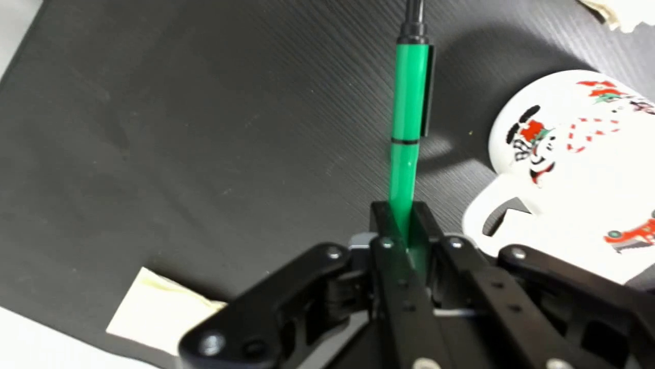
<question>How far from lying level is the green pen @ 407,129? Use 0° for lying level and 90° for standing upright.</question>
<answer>11°</answer>
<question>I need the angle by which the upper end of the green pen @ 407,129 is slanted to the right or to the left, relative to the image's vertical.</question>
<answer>5° right</answer>
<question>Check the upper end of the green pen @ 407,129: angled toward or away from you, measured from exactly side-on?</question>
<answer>Toward</answer>
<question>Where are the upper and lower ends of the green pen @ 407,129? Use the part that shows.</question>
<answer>418,0 and 398,245</answer>
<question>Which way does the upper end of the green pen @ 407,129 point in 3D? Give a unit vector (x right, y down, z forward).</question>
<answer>[-0.01, -0.91, -0.41]</answer>
